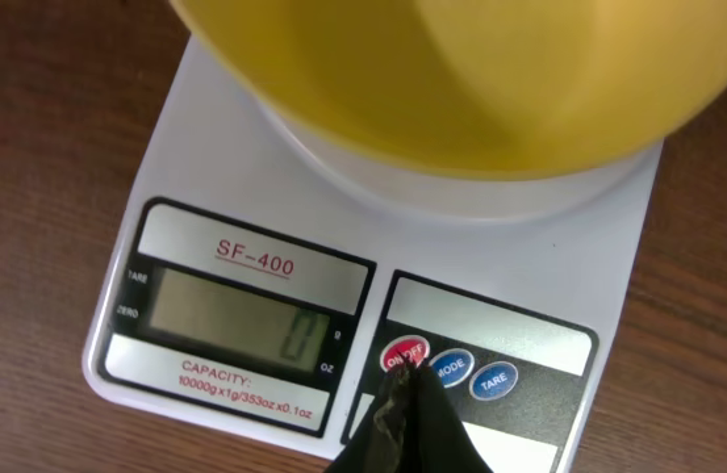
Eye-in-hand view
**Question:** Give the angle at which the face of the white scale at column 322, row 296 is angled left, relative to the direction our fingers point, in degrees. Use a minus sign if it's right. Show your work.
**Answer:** Normal (right, down, forward): (-0.05, 0.03, -1.00)
Fingers: (0.12, -0.44, 0.89)
Result: -5

